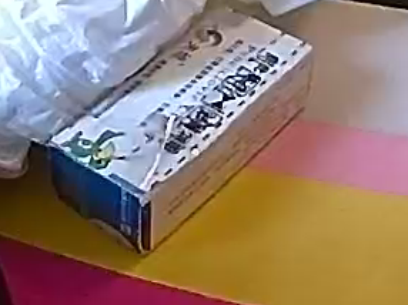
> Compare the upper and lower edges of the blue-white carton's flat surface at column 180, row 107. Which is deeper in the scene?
Upper
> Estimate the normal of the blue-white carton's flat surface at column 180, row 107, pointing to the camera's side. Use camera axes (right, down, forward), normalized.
[-0.01, -0.66, -0.75]
